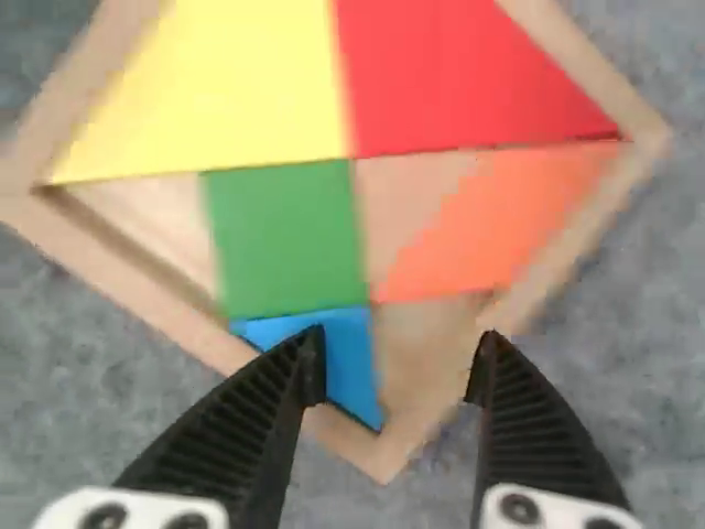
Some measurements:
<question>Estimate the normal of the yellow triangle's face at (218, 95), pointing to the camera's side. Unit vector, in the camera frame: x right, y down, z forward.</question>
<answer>[0.08, 0.16, -0.98]</answer>
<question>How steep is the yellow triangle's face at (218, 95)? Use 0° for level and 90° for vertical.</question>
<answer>2 deg</answer>
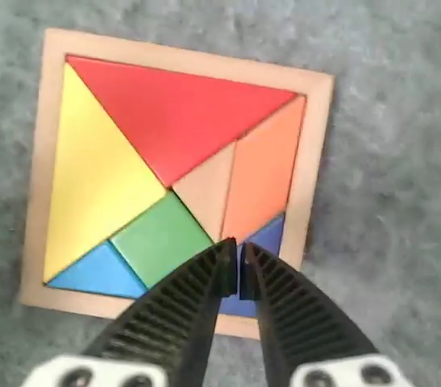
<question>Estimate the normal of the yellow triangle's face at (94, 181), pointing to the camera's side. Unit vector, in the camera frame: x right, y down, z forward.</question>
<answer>[-0.11, 0.10, -0.99]</answer>
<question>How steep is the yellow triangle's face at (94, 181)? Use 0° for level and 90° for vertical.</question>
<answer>0 deg</answer>
